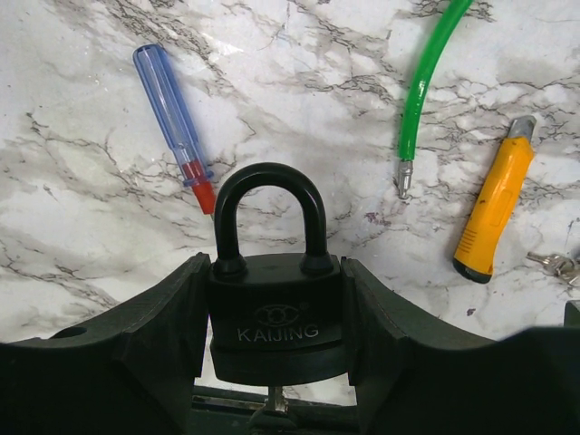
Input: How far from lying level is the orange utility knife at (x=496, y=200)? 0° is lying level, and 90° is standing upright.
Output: 5 deg
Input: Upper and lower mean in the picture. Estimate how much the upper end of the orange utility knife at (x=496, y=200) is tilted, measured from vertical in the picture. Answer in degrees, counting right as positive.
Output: 22
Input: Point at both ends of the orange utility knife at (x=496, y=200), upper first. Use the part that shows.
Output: (x=530, y=116) and (x=465, y=278)
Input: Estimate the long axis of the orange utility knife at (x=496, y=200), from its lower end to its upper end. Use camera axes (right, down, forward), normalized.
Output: x=0.25, y=-0.94, z=-0.22
